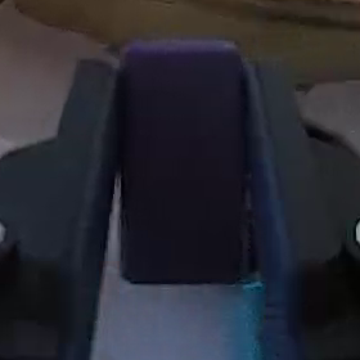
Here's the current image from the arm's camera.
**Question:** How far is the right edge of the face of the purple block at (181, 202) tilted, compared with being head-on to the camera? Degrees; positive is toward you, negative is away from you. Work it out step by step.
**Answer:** Normal (right, down, forward): x=0.07, y=0.31, z=-0.95
Result: -4

